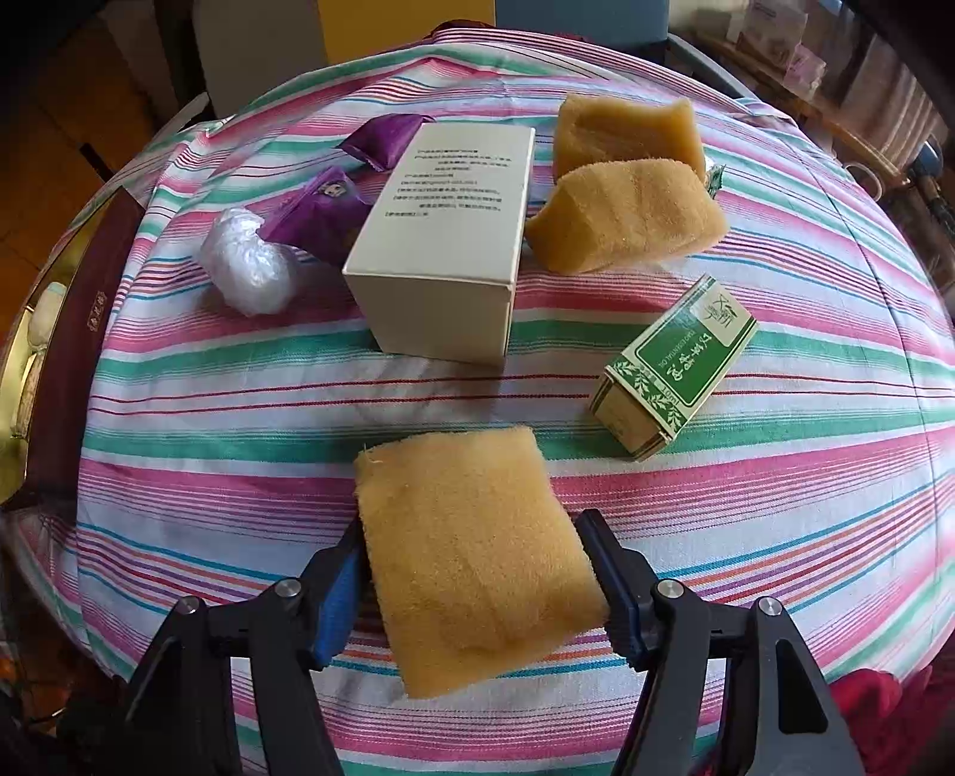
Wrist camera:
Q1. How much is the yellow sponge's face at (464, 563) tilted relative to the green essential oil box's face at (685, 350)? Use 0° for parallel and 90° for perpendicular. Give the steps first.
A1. Normal (right, down, forward): (-0.04, -0.55, -0.83)
Other normal: (-0.08, -0.43, -0.90)
Result: 8°

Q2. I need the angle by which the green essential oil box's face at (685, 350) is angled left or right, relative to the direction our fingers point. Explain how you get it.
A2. Normal (right, down, forward): (-0.08, -0.43, -0.90)
Fingers: (-0.01, -0.18, 0.98)
Result: 6° left

